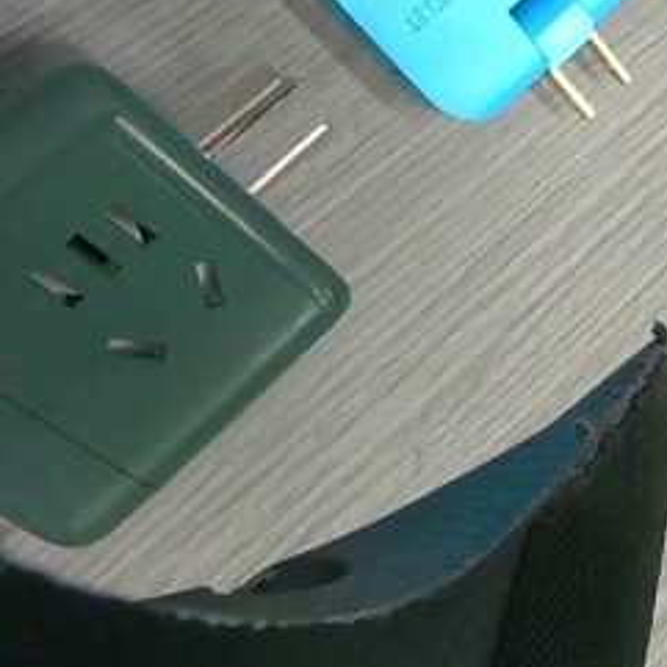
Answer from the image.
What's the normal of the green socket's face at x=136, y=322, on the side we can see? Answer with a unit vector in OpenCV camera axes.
[0.25, 0.25, -0.94]

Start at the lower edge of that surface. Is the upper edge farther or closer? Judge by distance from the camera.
Closer

